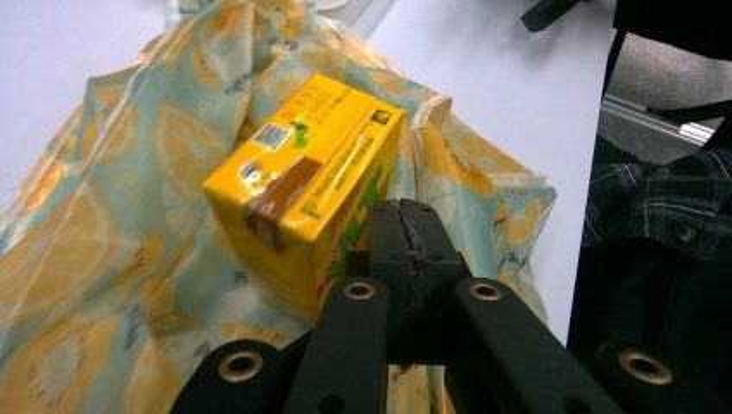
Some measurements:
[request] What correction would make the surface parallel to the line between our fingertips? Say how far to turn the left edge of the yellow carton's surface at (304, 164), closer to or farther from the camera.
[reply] turn it farther from the camera by 7°
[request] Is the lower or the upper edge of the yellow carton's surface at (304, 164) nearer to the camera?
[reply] the lower edge
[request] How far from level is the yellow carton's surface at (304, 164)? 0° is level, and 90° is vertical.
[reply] 3°
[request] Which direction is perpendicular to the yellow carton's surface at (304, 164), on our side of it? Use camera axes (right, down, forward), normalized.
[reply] x=0.12, y=-0.53, z=-0.84
